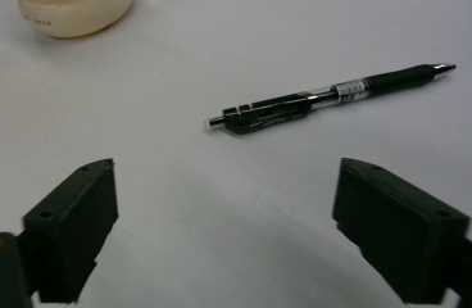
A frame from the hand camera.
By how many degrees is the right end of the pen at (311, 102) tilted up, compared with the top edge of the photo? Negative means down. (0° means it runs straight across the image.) 15
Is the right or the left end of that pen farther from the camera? Right.
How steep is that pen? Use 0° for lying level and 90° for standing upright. 0 degrees.
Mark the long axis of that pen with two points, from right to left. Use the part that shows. (455, 64) and (206, 129)
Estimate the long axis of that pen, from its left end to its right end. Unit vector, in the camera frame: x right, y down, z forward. [0.96, -0.25, 0.15]
